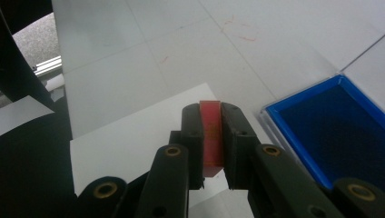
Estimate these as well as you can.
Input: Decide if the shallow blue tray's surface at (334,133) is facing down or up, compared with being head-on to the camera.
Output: up
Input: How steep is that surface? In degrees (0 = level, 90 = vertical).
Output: 0 degrees
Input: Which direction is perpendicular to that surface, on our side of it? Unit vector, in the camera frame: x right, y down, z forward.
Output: [-0.08, -0.46, -0.88]
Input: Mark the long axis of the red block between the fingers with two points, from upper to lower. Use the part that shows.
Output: (210,100) and (215,176)
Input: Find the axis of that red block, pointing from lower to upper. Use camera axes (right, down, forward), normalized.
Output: [-0.01, -0.86, 0.51]
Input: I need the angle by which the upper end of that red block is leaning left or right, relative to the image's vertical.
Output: 4 degrees left
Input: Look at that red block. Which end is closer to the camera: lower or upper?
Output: lower
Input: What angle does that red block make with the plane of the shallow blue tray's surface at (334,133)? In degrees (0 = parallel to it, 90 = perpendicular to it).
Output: 3 degrees
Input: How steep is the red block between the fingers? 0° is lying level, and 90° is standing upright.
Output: 3 degrees
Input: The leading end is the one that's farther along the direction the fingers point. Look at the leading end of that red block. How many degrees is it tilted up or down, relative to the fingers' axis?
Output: 41 degrees up
